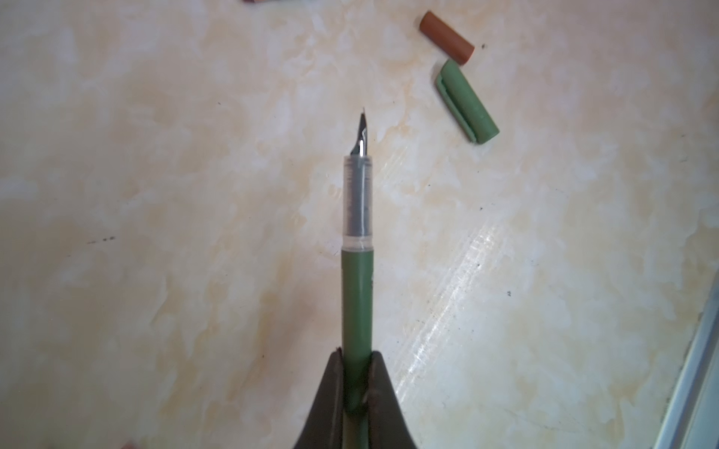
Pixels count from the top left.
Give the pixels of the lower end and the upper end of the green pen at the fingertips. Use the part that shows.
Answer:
<355, 448> and <360, 112>
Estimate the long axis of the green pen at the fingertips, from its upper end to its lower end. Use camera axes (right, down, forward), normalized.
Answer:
[-0.01, 1.00, -0.03]
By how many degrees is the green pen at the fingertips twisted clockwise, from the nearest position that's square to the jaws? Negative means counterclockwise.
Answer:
1
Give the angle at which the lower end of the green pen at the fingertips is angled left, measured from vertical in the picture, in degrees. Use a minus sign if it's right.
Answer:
1
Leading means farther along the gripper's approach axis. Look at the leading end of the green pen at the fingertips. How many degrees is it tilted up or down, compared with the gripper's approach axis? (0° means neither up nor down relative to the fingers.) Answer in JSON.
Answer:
{"direction": "up", "degrees": 61}
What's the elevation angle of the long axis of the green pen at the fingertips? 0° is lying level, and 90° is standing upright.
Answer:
5°
